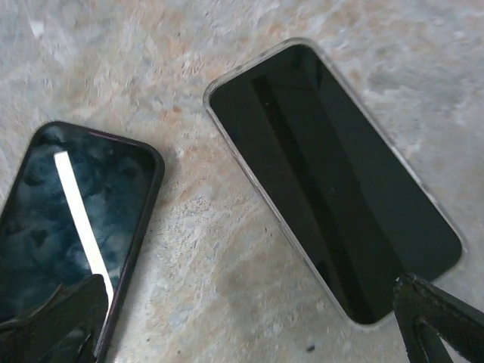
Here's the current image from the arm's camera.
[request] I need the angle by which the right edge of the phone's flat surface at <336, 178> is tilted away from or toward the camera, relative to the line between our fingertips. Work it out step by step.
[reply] Normal (right, down, forward): (-0.03, -0.20, -0.98)
Line between the fingertips: (1.00, -0.01, -0.03)
Result: 0°
